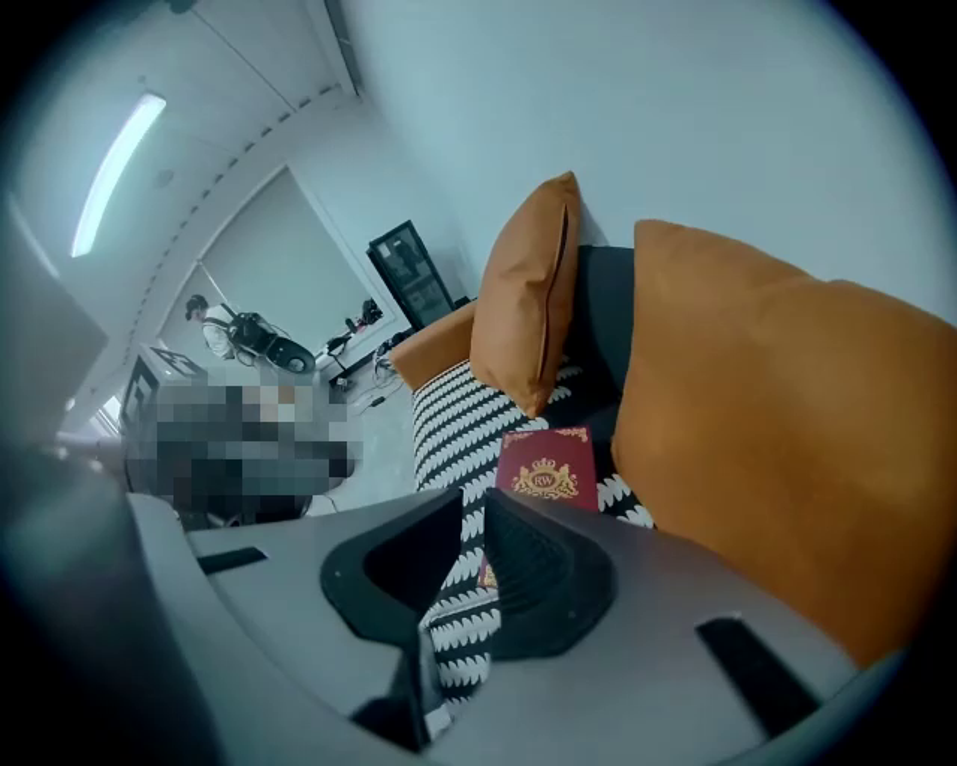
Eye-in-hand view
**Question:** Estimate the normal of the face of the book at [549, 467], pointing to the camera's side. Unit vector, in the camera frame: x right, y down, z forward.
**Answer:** x=-0.39, y=-0.68, z=-0.62

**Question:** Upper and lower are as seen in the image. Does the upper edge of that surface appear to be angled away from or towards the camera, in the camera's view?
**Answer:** away

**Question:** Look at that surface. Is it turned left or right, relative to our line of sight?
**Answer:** left

